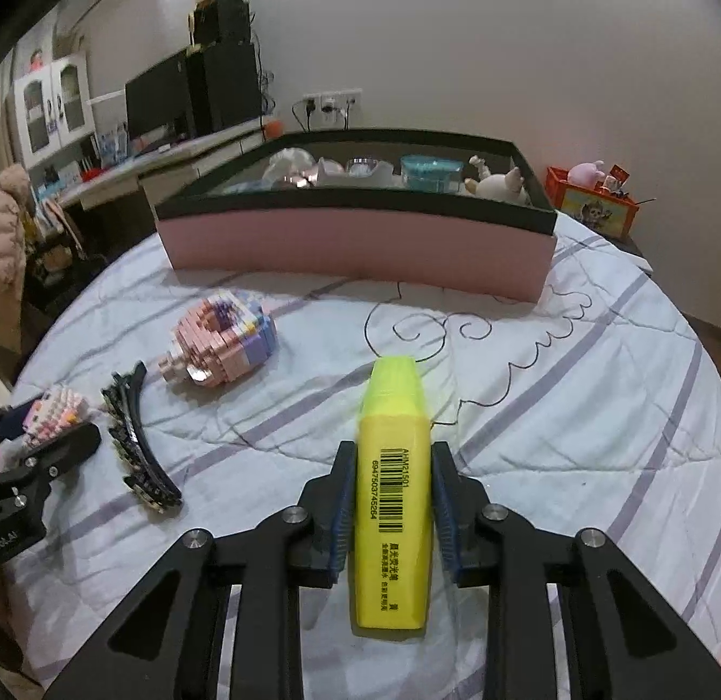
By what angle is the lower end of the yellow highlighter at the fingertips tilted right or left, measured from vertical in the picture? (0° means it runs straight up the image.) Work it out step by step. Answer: Ends: lower (391, 629); upper (396, 356)
Result: Left by 1 deg.
